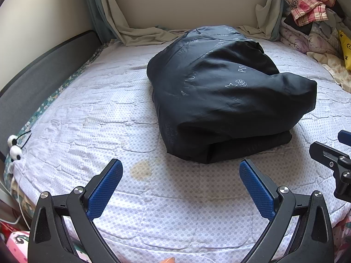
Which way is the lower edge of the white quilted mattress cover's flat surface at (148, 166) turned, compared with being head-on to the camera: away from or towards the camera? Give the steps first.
Normal (right, down, forward): x=-0.13, y=-0.66, z=-0.74
Result: Towards
